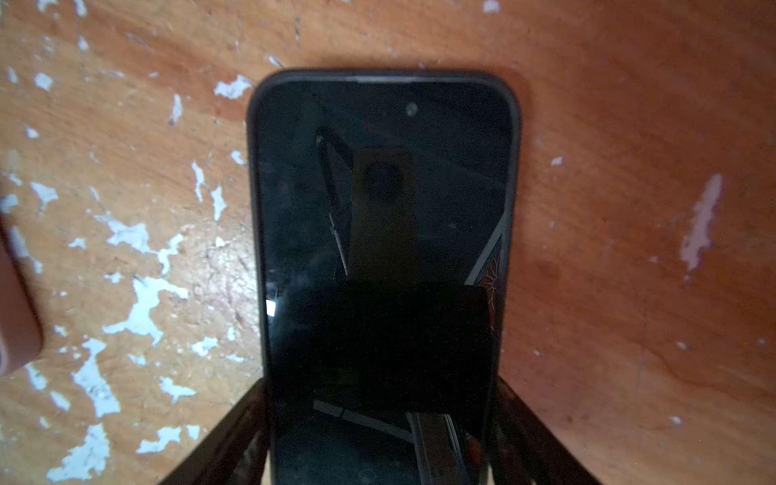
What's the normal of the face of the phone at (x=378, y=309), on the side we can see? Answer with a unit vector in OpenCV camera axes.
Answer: (0.01, 0.15, -0.99)
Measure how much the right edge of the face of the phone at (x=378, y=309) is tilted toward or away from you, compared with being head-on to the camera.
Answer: toward by 2°
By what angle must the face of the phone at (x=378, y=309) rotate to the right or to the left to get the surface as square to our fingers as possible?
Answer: turn it right by 1°
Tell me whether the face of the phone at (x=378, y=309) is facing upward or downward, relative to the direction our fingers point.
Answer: up
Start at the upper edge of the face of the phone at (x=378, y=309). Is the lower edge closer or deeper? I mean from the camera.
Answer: deeper
